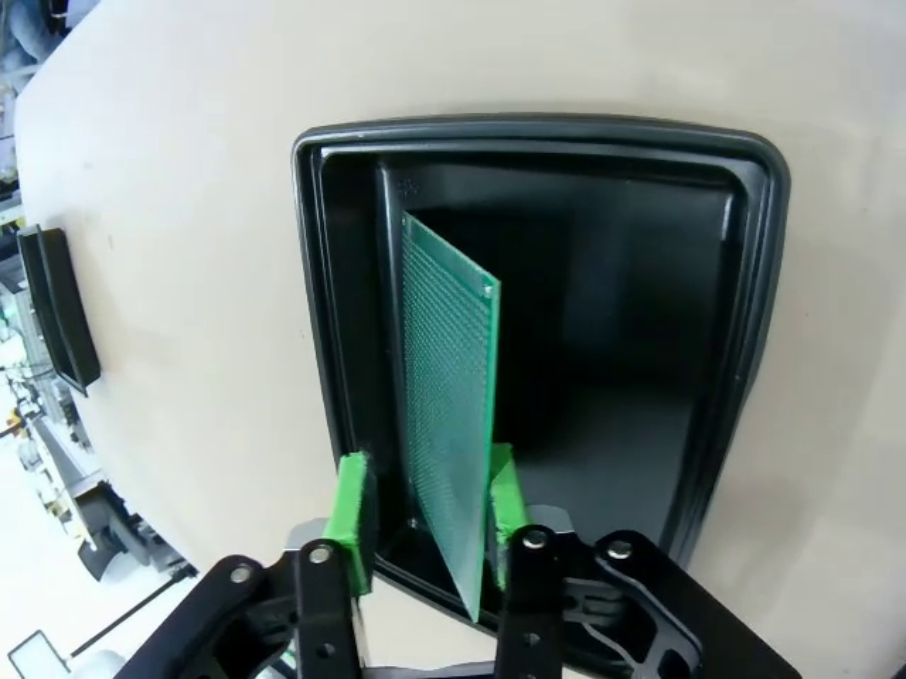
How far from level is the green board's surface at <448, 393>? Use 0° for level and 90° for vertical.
36 deg.

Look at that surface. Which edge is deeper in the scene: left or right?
Left.

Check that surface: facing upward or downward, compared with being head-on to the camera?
Down.

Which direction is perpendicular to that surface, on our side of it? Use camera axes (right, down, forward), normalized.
[-0.93, 0.14, -0.34]

